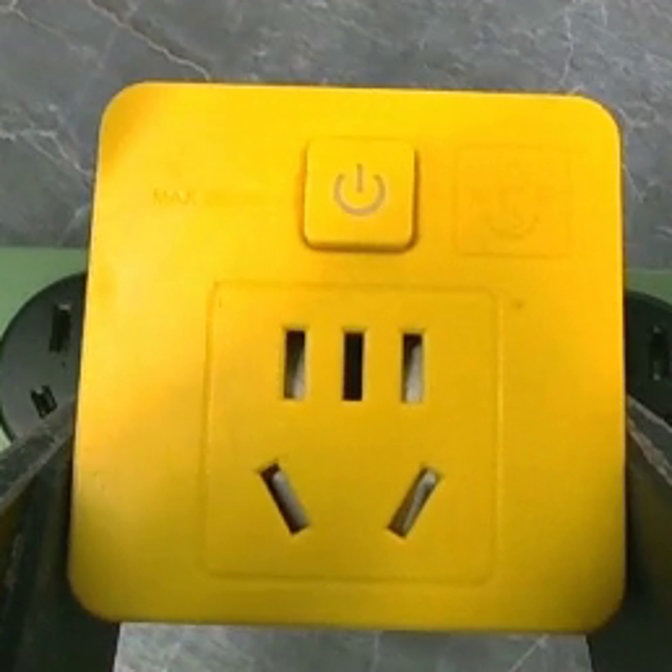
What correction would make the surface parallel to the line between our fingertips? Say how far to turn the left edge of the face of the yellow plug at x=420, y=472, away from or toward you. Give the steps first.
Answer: Normal (right, down, forward): (-0.01, -0.13, -0.99)
Line between the fingertips: (1.00, -0.01, -0.03)
Result: Turn it 1 deg away from me
